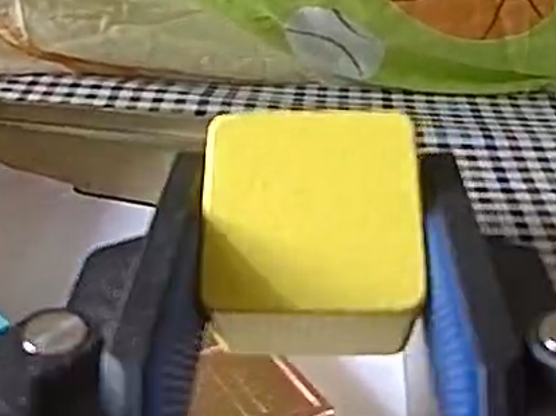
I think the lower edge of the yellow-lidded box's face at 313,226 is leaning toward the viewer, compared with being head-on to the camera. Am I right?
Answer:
Yes.
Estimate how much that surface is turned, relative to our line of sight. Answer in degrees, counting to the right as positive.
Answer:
-2
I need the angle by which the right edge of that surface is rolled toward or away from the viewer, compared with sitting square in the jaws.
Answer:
Toward by 2 deg.
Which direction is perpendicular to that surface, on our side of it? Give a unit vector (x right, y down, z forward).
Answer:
(-0.06, -0.31, -0.95)
